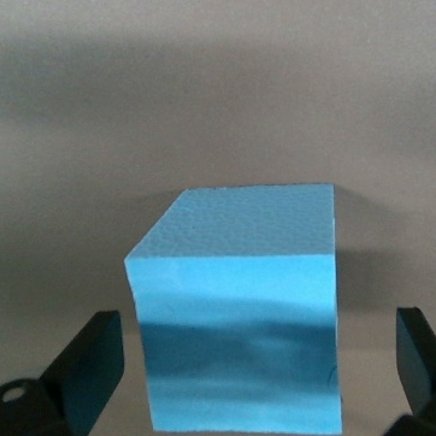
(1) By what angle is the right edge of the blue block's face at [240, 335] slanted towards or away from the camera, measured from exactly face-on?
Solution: 12 degrees towards
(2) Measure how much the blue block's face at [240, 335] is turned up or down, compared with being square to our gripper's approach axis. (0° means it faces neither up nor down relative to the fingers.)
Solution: 6 degrees down
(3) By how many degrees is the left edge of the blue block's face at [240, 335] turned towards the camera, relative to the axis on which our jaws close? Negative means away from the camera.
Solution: -5
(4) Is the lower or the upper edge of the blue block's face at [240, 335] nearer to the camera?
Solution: upper
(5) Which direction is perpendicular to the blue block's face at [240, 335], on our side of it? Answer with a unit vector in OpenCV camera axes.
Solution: [-0.23, 0.36, -0.90]
